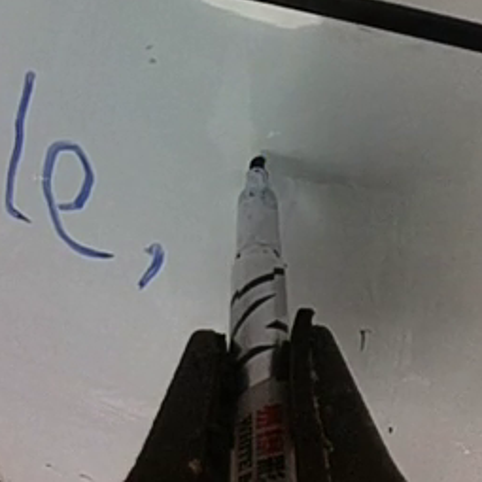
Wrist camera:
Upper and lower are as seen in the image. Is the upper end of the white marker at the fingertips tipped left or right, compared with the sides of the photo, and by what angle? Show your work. Ends: upper (256, 157); lower (261, 481)
Result: left by 1°
